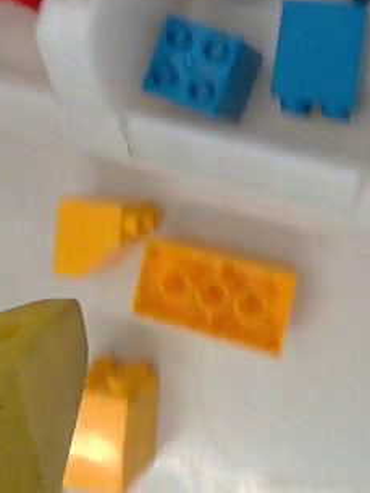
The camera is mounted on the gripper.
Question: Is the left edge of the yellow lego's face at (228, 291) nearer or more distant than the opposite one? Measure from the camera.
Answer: more distant

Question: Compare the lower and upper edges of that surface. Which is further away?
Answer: lower

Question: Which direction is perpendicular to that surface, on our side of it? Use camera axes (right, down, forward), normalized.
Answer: (-0.39, 0.14, -0.91)

